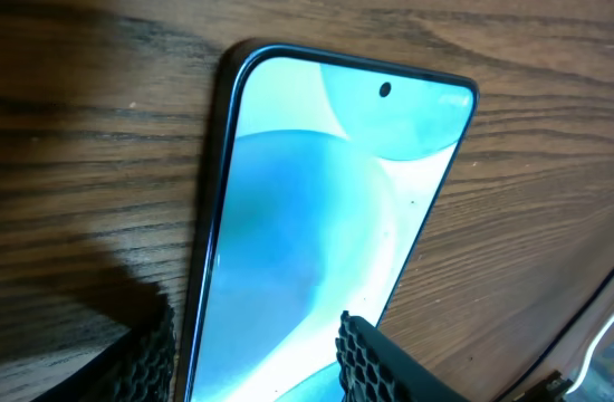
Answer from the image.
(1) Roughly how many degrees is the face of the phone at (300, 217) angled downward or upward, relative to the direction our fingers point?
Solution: 5° downward
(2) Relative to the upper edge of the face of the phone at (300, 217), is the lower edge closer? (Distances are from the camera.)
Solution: No
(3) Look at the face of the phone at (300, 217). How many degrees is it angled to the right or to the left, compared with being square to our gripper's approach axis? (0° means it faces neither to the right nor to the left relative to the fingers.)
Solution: 26° to the right
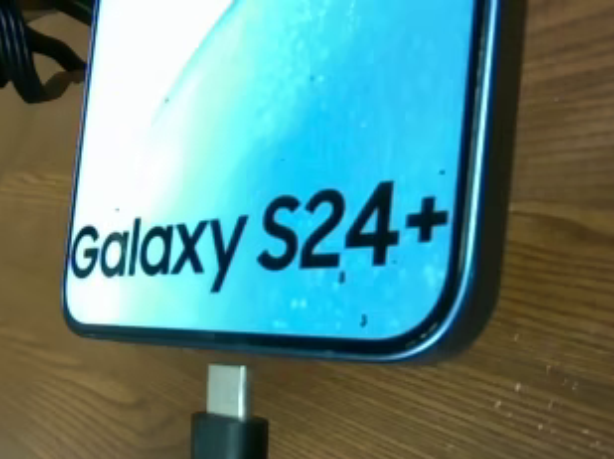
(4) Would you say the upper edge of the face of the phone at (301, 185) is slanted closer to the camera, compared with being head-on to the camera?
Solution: No
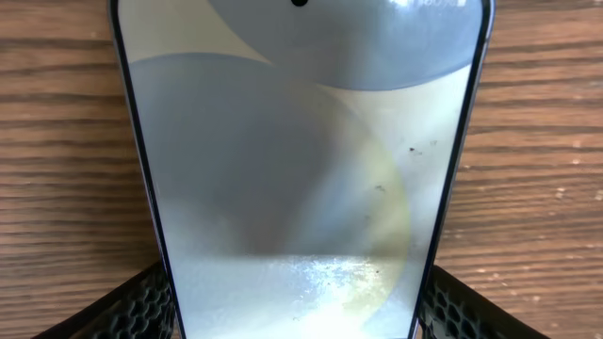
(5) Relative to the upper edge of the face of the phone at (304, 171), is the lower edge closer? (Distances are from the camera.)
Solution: No
